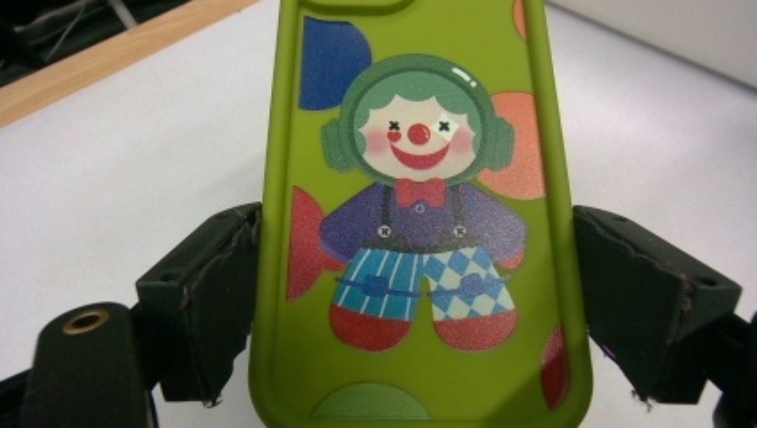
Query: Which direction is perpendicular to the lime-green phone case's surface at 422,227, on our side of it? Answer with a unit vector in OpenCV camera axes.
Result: [0.00, -0.25, -0.97]
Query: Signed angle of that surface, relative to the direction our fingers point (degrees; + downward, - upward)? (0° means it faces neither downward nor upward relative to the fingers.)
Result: -32
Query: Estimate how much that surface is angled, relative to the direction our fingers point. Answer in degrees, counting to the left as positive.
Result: 0
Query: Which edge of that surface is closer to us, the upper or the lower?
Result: lower
